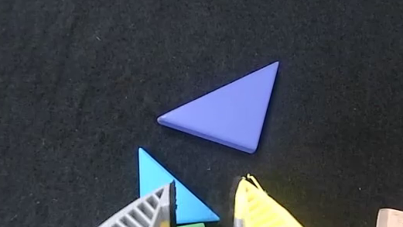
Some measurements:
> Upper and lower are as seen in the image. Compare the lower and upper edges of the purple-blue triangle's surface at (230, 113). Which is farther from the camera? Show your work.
Normal (right, down, forward): [0.09, -0.32, -0.94]
Result: the upper edge
